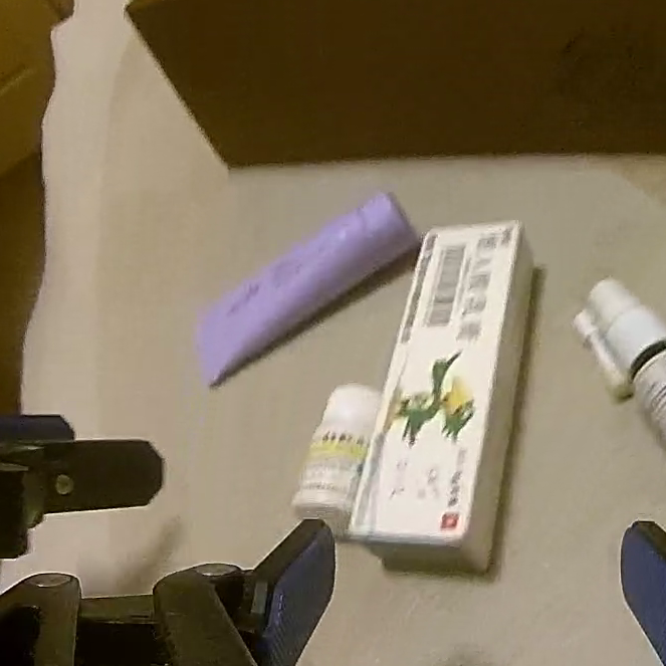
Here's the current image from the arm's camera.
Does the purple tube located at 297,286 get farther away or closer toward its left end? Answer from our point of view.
farther away
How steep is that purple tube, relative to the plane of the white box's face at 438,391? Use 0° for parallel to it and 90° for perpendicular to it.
9°
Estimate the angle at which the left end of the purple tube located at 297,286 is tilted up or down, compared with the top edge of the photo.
down by 35°
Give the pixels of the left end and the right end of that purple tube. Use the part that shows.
192,361 and 404,214
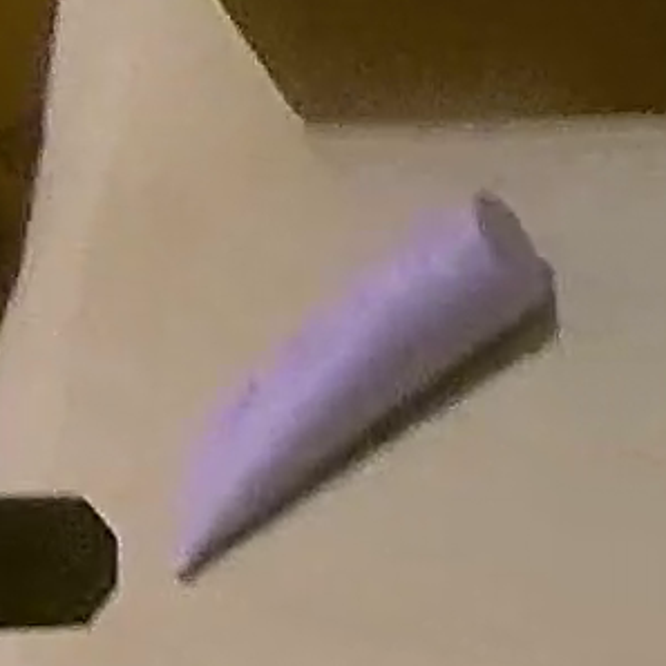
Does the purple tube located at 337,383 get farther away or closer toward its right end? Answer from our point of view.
closer
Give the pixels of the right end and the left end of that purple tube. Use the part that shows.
520,225 and 162,549
